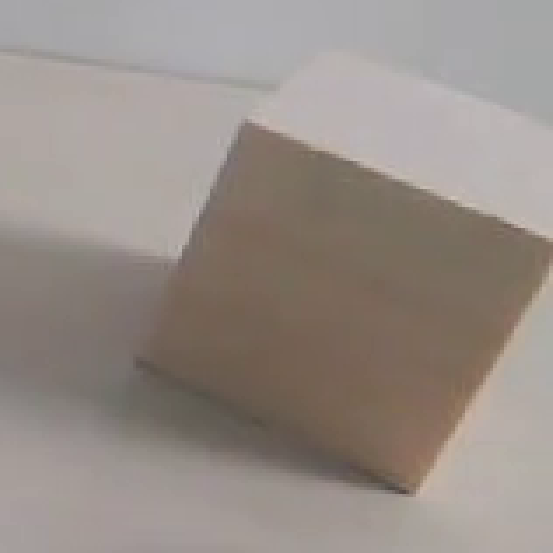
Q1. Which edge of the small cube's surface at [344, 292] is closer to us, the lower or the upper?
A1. the upper edge

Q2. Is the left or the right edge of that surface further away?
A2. the left edge

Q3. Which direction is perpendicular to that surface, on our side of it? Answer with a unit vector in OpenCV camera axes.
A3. [-0.35, 0.40, -0.85]

